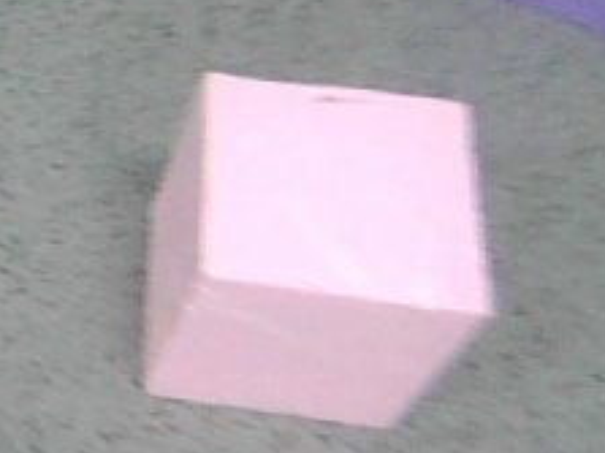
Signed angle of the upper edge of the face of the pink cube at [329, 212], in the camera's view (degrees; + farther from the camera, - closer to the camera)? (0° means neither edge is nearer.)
37
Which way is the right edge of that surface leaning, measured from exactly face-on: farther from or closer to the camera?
Farther.
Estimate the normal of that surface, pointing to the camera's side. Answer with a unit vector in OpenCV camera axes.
(0.28, -0.56, -0.78)
